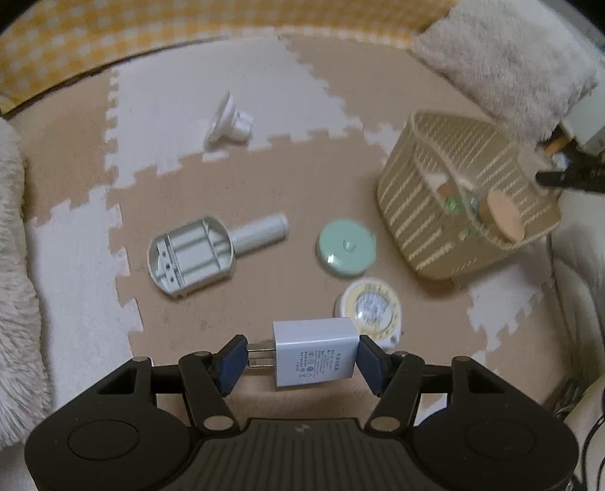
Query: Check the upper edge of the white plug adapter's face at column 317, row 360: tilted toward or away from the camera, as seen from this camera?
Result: toward
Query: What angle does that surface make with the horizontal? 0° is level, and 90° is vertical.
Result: 41 degrees
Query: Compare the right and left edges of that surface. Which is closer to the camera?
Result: left
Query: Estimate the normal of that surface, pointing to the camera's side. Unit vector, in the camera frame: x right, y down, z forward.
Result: x=0.12, y=0.25, z=-0.96
